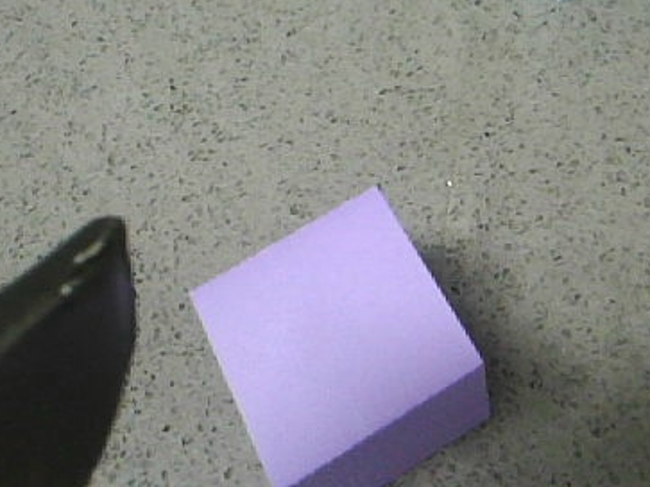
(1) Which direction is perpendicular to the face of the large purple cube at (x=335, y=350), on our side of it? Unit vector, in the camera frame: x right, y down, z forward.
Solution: x=-0.17, y=-0.36, z=-0.92
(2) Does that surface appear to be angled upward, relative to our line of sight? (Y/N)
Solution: Y
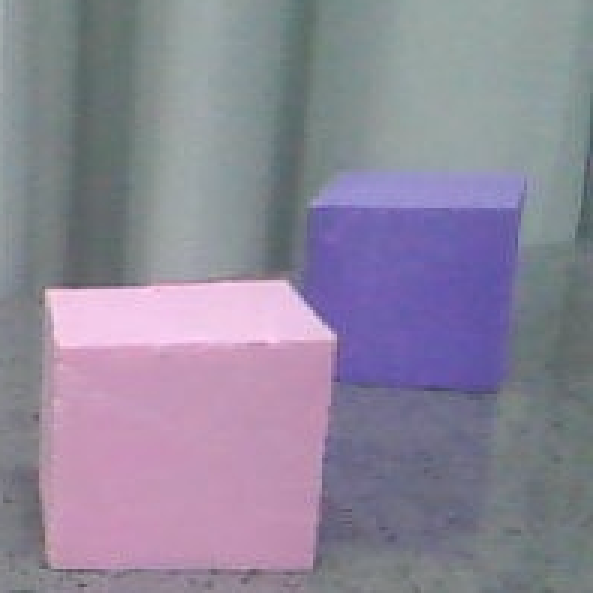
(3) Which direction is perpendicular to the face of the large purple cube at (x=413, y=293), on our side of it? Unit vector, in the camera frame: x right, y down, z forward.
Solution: x=-0.16, y=0.23, z=-0.96
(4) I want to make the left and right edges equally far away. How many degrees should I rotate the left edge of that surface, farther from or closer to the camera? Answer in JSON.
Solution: {"turn": "closer", "degrees": 6}
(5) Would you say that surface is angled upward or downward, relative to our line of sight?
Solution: Down.
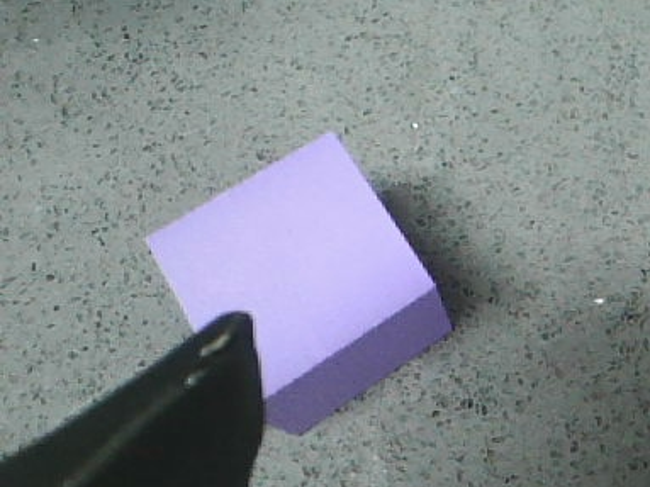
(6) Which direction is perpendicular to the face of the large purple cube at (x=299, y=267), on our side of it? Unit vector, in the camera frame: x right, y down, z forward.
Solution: x=-0.20, y=-0.29, z=-0.94
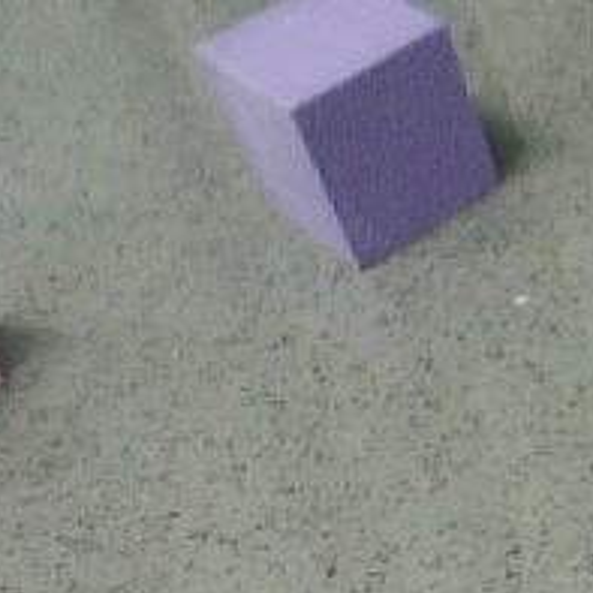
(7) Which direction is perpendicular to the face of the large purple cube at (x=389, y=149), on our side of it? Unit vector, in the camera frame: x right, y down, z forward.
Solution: x=0.48, y=0.35, z=-0.80
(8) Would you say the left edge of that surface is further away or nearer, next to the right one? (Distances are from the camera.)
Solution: Nearer.
